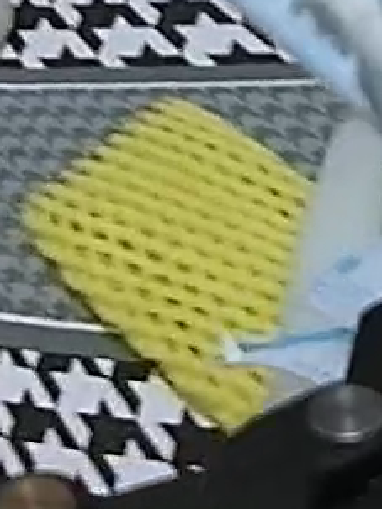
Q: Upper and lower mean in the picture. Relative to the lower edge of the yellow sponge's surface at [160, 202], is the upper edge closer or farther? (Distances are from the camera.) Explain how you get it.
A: Normal (right, down, forward): x=-0.31, y=-0.58, z=-0.75
Result: Farther.
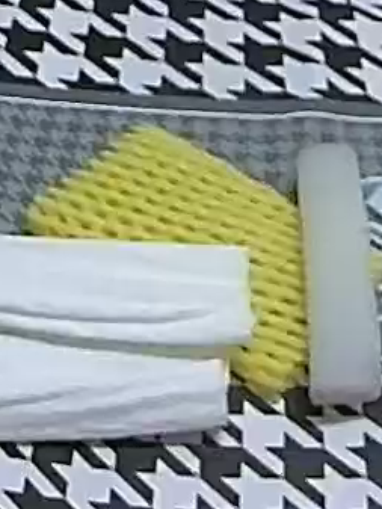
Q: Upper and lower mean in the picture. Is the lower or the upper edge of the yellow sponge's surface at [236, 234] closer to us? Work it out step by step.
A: Normal (right, down, forward): x=0.07, y=-0.62, z=-0.78
Result: Lower.
